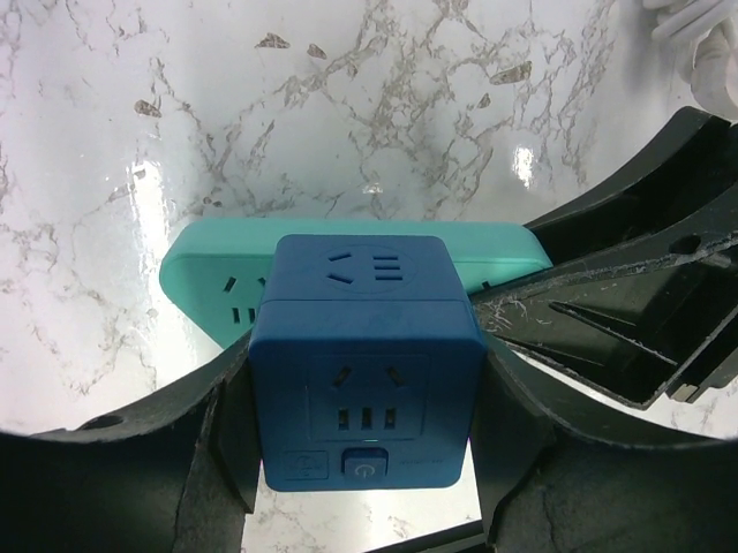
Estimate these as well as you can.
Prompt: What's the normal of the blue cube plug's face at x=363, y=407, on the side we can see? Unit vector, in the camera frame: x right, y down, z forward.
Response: (0.05, 0.45, -0.89)

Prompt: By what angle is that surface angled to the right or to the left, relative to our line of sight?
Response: 4 degrees right.

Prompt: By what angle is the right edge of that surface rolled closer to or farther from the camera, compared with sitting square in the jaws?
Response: 4 degrees farther.

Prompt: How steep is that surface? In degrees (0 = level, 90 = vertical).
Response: 17 degrees.

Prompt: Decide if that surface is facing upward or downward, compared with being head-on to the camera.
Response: Down.

